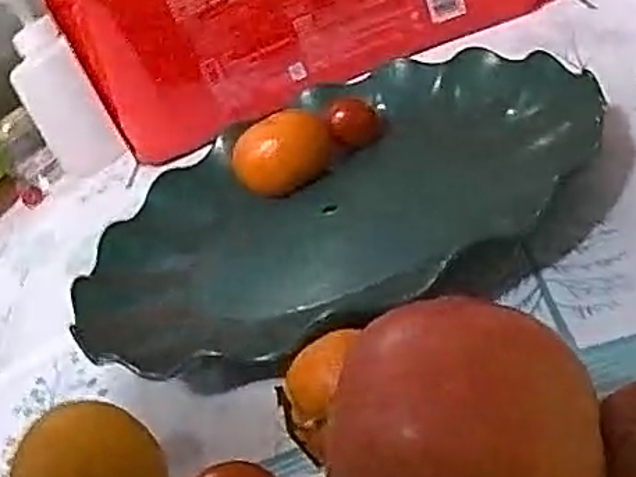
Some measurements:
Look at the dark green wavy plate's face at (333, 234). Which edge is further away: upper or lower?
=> Upper.
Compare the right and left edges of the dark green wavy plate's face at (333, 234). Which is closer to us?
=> Right.
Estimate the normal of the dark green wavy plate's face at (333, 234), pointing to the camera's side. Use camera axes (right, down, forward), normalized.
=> x=-0.38, y=-0.81, z=-0.45
